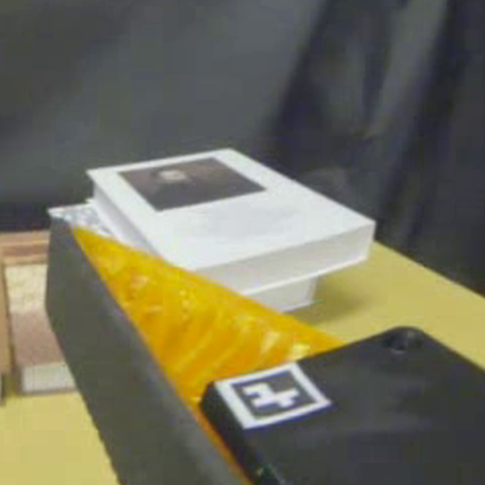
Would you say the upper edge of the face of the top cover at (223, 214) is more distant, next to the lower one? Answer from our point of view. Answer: yes
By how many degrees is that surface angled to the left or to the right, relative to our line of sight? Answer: 3 deg to the right
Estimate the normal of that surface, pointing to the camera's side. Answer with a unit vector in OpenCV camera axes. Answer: [0.04, -0.88, -0.47]
